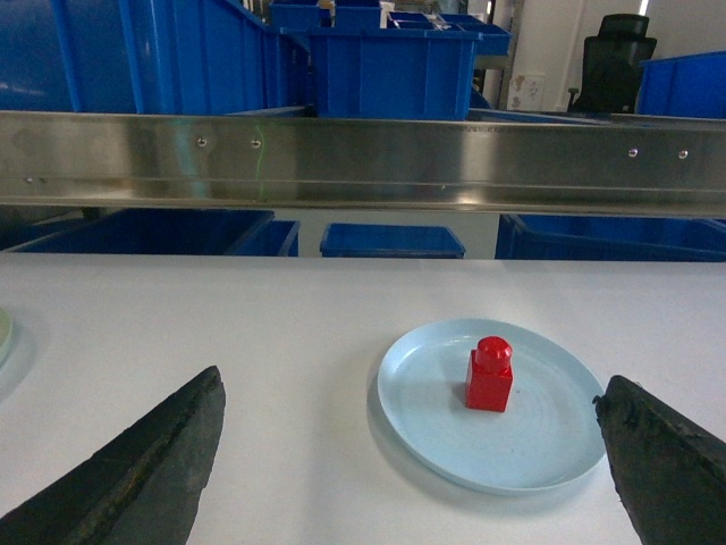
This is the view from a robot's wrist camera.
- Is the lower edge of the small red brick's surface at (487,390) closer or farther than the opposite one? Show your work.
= Normal (right, down, forward): (-0.21, 0.45, -0.87)
Result: Farther
